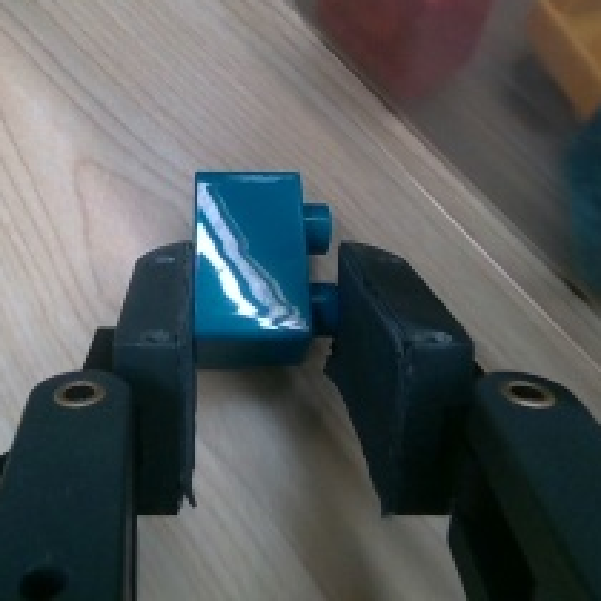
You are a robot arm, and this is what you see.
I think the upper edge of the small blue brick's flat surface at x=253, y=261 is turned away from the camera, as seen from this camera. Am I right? Yes
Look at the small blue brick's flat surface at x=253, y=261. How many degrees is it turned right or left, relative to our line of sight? 4° right
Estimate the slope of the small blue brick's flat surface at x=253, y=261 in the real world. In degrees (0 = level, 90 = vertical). 2°
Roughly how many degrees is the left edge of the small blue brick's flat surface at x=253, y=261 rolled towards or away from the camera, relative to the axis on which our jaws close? 0°
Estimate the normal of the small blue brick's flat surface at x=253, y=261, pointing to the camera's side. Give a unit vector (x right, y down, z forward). x=0.13, y=-0.41, z=-0.90
